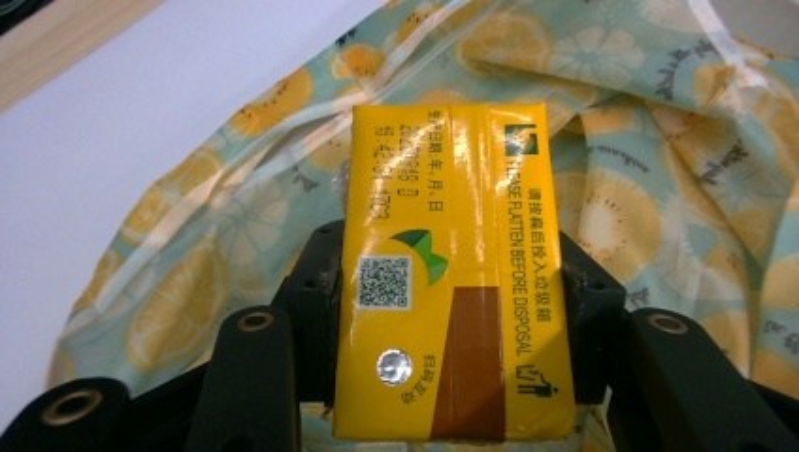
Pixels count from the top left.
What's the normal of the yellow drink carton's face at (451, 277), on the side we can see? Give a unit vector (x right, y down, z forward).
x=-0.04, y=-0.35, z=-0.94
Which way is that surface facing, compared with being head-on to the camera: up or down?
up
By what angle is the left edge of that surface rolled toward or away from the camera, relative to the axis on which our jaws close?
2° away from the camera
